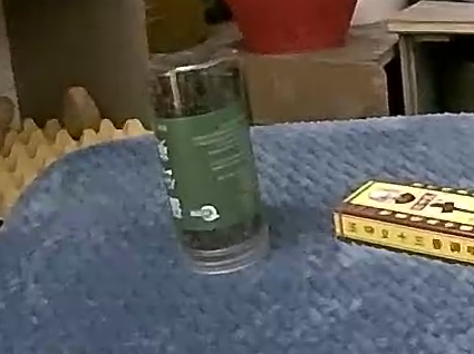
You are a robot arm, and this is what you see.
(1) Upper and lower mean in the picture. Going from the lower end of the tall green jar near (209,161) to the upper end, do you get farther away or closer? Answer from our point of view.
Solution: Closer.
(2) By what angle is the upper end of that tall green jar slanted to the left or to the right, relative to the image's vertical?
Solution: 9 deg to the left.
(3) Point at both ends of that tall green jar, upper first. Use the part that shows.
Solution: (193,51) and (229,270)
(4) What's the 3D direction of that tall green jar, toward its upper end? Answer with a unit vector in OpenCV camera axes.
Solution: [-0.15, -0.94, -0.32]
